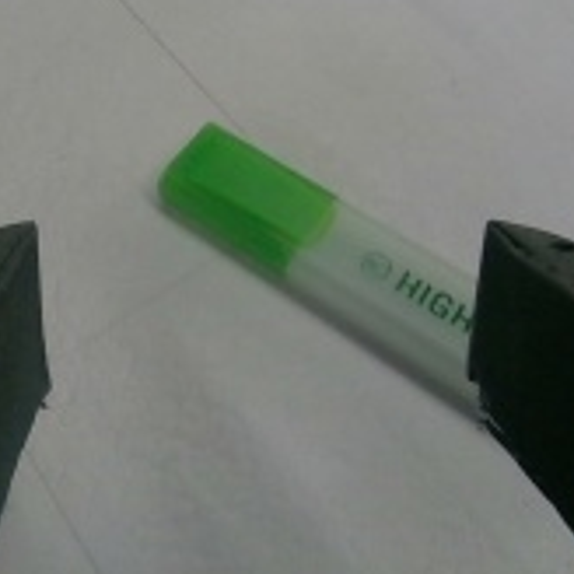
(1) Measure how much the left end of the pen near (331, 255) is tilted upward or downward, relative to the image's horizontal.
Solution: Up by 34 degrees.
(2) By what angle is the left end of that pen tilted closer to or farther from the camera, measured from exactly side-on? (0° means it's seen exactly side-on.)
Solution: Farther by 7 degrees.
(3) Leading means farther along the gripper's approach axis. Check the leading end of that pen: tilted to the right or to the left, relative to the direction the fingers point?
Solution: Left.
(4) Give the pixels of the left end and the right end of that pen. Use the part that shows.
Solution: (178, 152) and (496, 366)
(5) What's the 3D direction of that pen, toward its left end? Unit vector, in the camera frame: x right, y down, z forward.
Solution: x=-0.81, y=-0.57, z=0.13
